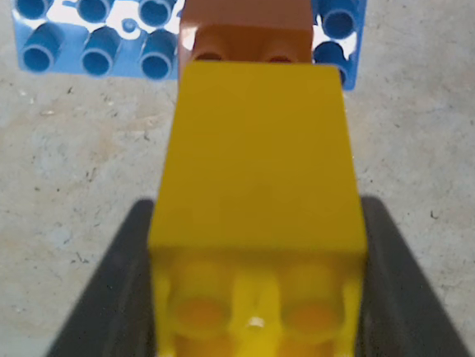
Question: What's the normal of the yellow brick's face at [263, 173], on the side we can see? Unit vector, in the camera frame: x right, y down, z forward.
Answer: [0.00, -0.64, -0.77]

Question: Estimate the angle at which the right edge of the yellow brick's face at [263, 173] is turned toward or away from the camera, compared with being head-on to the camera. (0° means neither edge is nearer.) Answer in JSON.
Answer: {"direction": "away", "degrees": 2}

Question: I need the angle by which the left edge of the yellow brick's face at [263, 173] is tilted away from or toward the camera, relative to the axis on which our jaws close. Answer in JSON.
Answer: {"direction": "toward", "degrees": 1}

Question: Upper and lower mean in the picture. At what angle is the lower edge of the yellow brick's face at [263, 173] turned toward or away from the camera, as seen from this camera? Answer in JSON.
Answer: {"direction": "toward", "degrees": 40}

